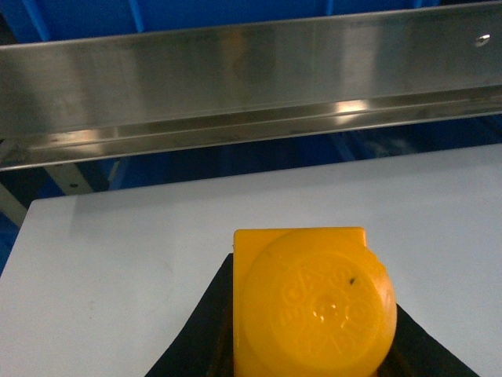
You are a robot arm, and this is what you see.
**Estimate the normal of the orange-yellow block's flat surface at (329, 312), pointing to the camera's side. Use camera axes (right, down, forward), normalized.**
[0.00, -0.39, -0.92]

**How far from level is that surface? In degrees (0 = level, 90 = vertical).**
17 deg

